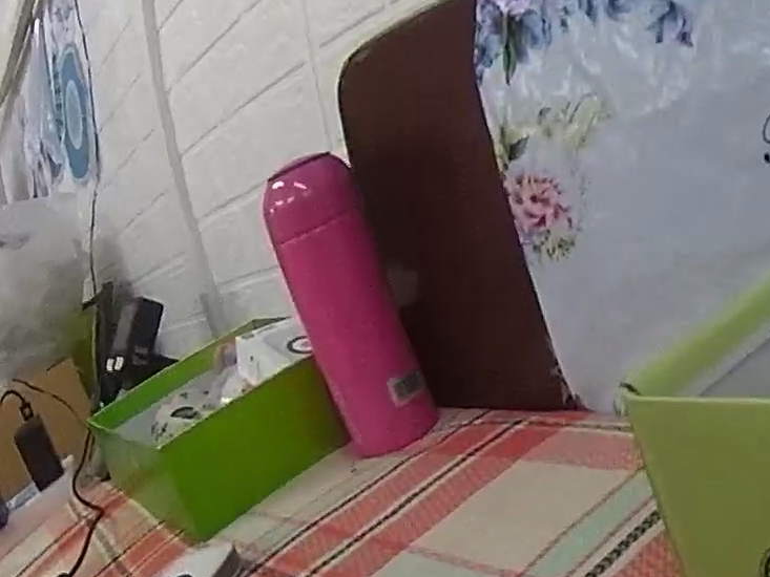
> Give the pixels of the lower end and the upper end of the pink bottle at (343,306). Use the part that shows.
(402,447) and (295,162)
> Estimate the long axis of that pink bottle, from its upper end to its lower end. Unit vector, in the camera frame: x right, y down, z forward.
x=0.37, y=0.92, z=0.14
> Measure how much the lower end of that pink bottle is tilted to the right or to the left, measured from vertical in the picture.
Right by 20 degrees.
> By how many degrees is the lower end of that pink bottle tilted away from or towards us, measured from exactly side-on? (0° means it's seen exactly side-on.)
Away by 9 degrees.
